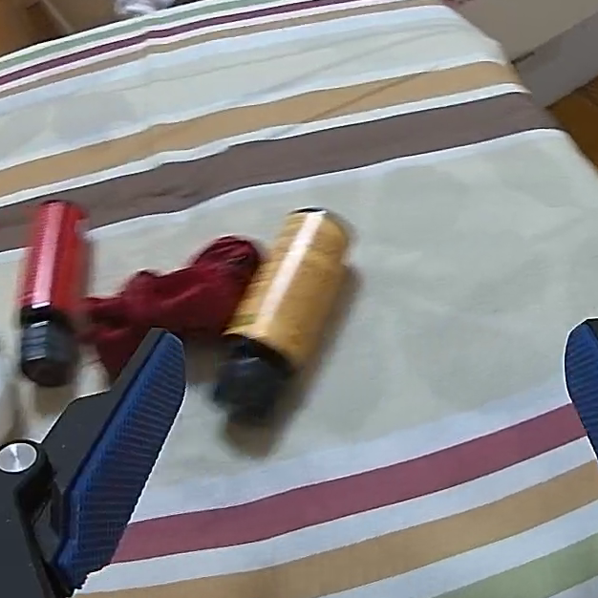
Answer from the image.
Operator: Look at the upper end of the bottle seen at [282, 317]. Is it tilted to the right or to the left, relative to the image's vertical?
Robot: Right.
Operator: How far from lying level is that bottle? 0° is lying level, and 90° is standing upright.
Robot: 7 deg.
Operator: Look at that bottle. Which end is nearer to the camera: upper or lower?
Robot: Lower.
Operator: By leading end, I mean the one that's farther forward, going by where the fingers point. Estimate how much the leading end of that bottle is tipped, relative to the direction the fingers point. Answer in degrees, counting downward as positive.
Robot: -37
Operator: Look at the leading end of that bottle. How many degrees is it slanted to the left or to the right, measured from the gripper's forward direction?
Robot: 21 deg right.
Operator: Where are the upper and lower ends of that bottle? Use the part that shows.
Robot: [326, 211] and [239, 423]
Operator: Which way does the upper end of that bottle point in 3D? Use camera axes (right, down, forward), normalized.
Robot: (0.35, -0.85, 0.39)
